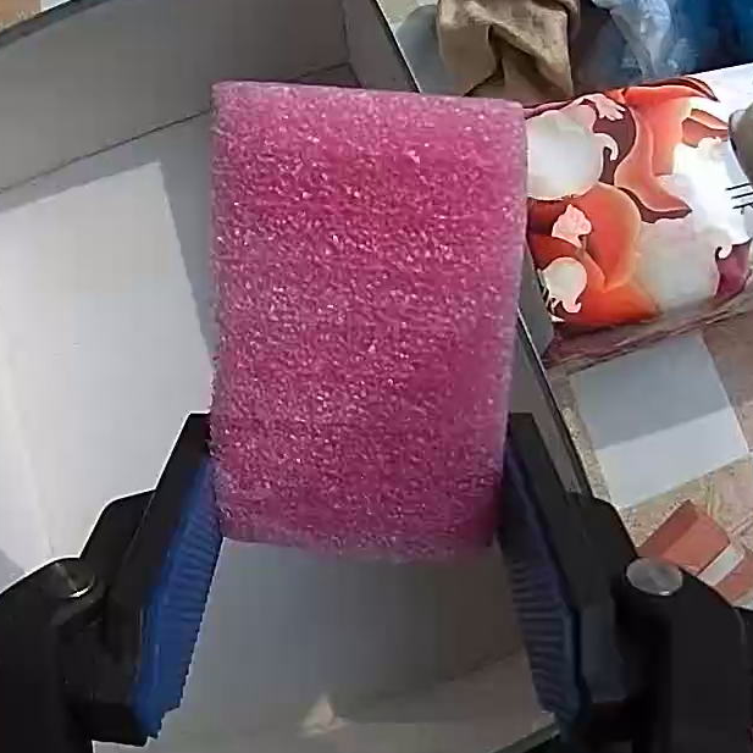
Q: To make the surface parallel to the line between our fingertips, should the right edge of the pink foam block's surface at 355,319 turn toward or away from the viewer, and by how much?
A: Turn it 1° away from the viewer.
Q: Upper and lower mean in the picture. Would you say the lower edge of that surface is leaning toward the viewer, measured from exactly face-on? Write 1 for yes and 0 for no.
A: 0
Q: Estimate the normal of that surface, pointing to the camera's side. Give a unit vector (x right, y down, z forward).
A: (0.01, 0.29, -0.96)
